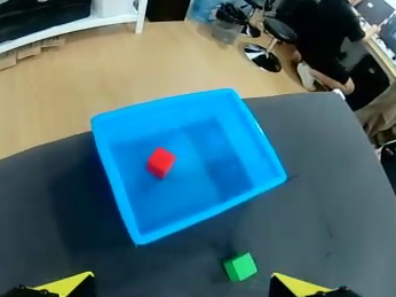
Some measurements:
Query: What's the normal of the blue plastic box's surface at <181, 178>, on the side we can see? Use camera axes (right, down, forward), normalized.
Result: (0.32, -0.48, -0.82)
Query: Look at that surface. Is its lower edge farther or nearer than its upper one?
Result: nearer
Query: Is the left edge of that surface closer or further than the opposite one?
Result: closer
